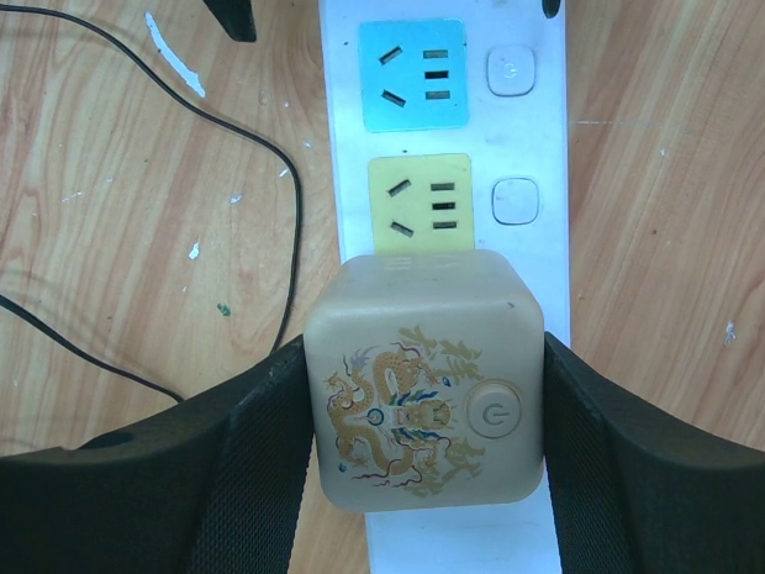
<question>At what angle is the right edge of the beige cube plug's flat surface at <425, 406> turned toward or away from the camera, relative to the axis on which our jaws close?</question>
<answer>Away by 3 deg</answer>
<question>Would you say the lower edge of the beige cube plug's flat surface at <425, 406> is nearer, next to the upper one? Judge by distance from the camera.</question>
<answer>No</answer>
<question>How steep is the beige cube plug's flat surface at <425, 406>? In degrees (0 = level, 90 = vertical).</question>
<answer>1 deg</answer>
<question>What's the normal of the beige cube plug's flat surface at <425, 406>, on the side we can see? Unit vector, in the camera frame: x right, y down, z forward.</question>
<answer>[-0.08, 0.22, -0.97]</answer>
